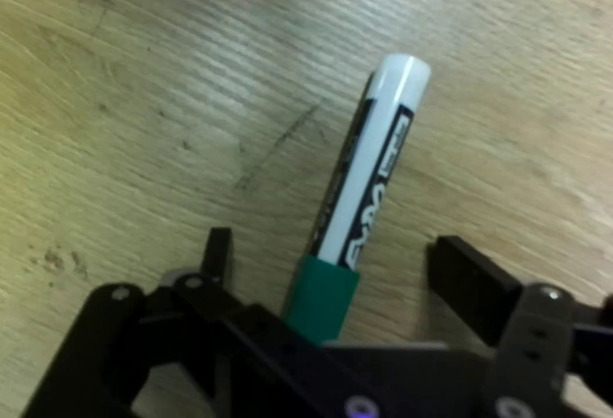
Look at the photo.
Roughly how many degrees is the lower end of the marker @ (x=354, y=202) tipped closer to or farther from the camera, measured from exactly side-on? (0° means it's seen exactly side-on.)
Closer by 4°.

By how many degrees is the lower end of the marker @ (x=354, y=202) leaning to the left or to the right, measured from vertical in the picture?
Left by 19°.

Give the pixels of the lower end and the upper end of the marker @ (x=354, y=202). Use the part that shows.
(x=307, y=339) and (x=405, y=54)

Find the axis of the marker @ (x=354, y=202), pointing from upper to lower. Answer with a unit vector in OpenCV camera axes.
(-0.32, 0.95, -0.01)

